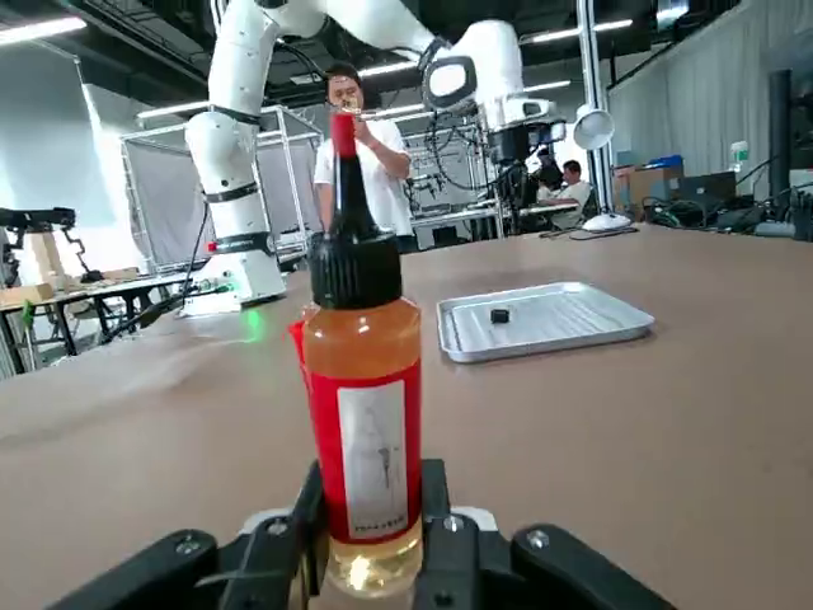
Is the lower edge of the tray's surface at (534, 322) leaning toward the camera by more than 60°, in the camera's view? yes
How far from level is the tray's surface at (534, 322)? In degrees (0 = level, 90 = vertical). 1°
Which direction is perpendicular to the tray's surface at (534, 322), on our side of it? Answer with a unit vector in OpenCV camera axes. (-0.16, -0.97, -0.17)
